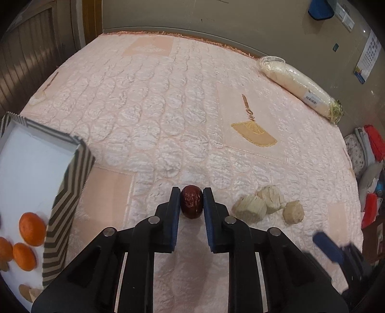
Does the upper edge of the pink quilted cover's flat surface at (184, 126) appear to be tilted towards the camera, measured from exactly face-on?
no

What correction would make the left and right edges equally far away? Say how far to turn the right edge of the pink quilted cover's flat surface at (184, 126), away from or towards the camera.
turn it towards the camera by 12 degrees

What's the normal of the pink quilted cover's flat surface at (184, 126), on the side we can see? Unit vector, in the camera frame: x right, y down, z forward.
(0.21, -0.46, -0.86)

